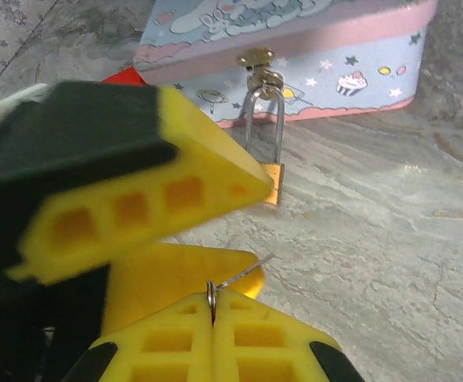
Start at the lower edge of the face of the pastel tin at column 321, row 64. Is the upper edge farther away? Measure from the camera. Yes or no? No
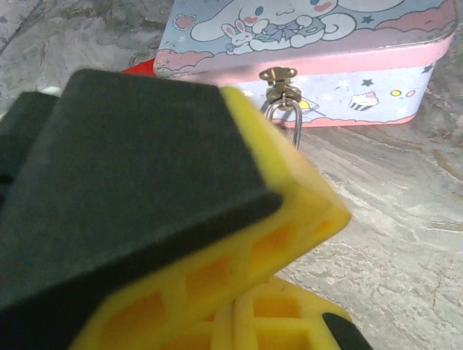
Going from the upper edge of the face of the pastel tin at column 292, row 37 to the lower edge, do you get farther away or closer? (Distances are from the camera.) Closer
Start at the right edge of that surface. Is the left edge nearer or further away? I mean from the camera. Further away
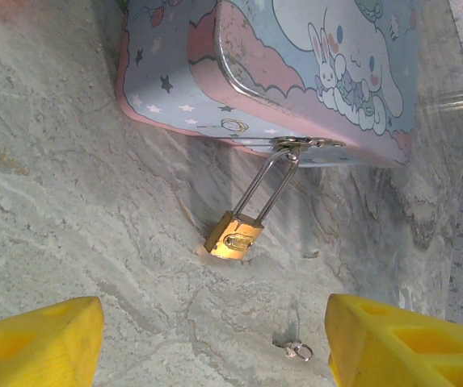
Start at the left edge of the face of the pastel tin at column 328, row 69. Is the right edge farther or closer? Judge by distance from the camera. Farther
